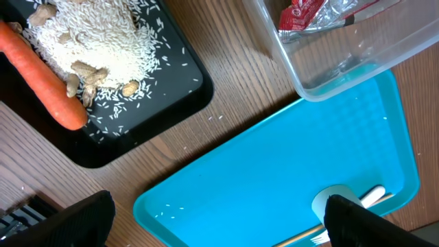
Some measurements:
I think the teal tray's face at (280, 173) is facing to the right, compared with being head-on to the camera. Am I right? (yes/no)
Yes.

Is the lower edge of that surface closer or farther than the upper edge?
Farther.

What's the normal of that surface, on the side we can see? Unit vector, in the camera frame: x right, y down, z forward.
[0.11, 0.45, -0.89]

